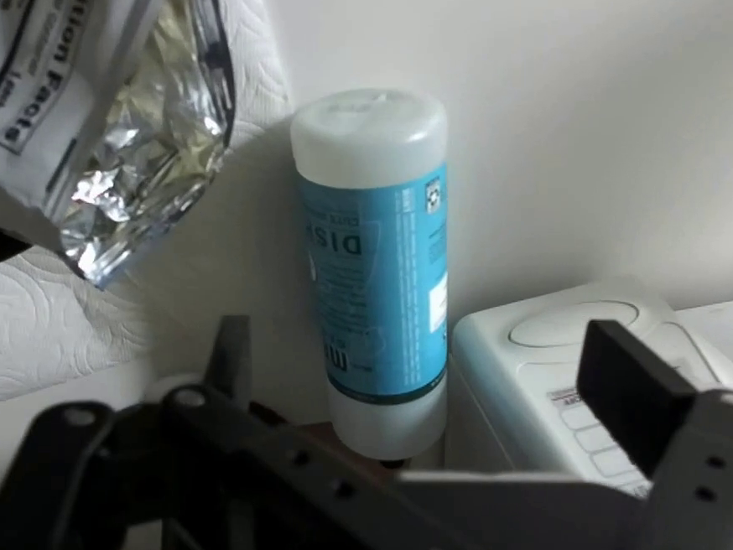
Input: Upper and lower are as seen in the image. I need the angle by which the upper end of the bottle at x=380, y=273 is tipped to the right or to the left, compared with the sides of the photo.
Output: 4 degrees left
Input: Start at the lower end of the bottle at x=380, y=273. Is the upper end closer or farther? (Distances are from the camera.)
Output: closer
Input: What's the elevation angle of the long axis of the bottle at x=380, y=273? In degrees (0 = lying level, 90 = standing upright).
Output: 3 degrees
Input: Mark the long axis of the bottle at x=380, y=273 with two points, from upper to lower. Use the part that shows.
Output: x=367, y=89 and x=392, y=459
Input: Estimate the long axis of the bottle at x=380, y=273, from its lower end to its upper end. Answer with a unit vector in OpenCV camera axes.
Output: x=-0.07, y=-0.85, z=-0.53
